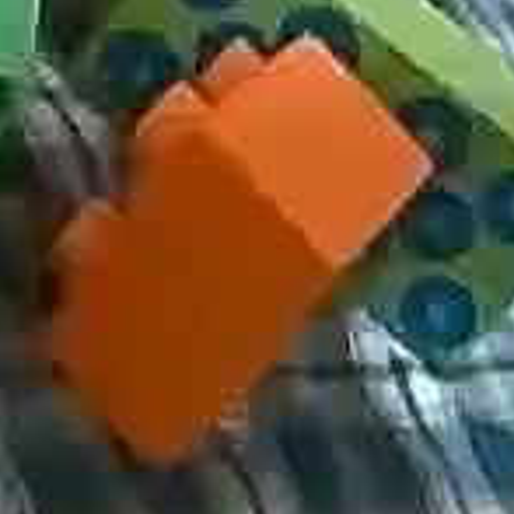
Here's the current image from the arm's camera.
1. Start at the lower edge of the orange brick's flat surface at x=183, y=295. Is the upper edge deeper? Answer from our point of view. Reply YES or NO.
NO
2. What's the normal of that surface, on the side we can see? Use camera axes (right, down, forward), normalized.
x=-0.27, y=0.38, z=-0.88
